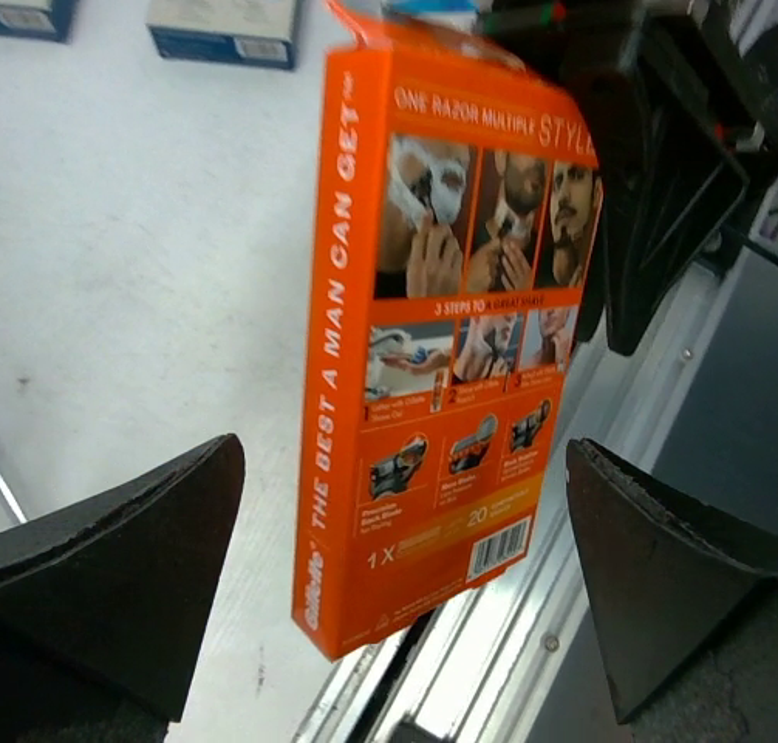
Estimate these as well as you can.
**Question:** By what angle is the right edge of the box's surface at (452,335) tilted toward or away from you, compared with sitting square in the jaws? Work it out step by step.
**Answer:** Normal (right, down, forward): (0.60, 0.33, -0.73)
Line between the fingertips: (1.00, 0.01, -0.08)
Result: 41 degrees away from me

